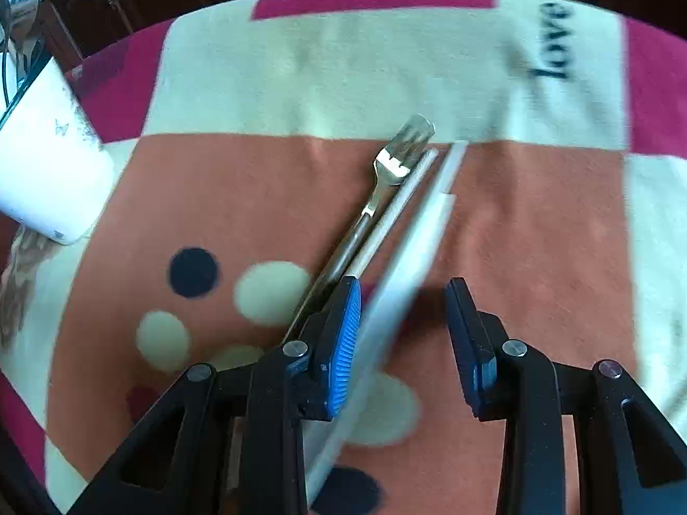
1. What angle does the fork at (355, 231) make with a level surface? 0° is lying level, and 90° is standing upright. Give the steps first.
Ends: upper (426, 118); lower (287, 345)
Axis, lower to upper (right, down, forward): x=0.51, y=-0.84, z=0.16
Up: x=-0.22, y=-0.34, z=-0.91
Result: 2°
